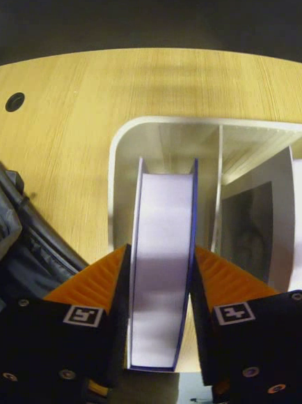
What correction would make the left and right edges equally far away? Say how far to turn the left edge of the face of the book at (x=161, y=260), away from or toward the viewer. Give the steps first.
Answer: Normal (right, down, forward): (-0.05, -0.20, -0.98)
Result: 0 deg
